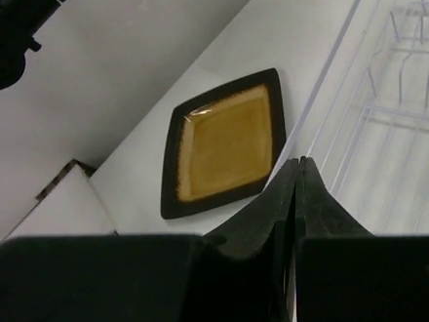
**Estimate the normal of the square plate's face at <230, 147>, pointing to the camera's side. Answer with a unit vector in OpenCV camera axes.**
(-0.60, -0.40, -0.69)

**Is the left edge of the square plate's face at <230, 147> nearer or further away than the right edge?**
further away

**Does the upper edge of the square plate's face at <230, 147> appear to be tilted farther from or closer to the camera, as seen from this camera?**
farther

